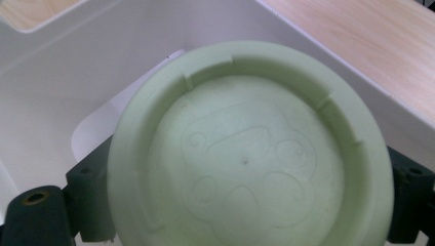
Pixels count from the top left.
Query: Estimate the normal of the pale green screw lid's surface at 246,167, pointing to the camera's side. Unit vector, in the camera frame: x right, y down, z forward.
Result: x=0.01, y=-0.32, z=-0.95
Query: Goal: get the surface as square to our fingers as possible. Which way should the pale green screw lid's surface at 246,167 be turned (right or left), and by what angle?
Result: 0 degrees
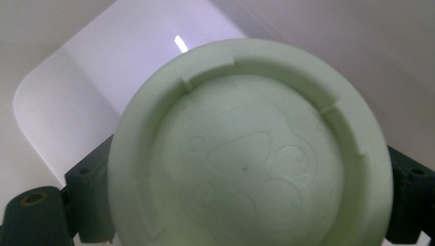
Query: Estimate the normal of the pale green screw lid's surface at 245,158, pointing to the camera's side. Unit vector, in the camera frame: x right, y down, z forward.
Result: x=-0.02, y=-0.21, z=-0.98
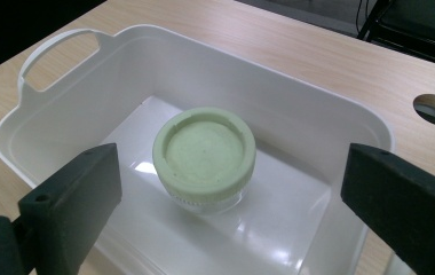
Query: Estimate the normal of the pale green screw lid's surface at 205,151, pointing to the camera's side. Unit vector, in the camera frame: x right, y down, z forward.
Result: x=-0.06, y=-0.62, z=-0.78
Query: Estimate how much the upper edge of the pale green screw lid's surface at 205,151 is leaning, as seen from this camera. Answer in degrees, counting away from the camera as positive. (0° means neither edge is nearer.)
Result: 35
